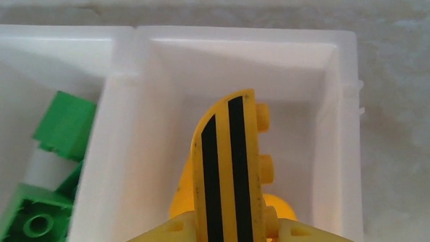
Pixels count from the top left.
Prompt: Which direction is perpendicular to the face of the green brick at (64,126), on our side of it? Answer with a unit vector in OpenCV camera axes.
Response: (-0.13, -0.28, -0.95)

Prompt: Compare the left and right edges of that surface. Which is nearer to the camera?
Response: Right.

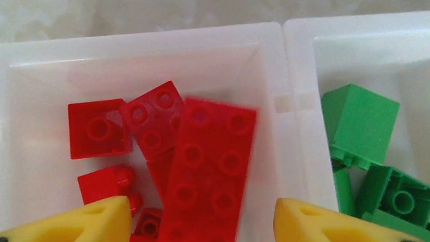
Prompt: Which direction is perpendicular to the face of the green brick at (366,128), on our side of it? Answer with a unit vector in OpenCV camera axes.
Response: (0.11, -0.09, -0.99)

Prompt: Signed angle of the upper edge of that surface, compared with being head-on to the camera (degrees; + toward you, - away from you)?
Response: -5

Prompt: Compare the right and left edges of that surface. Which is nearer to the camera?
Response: Left.

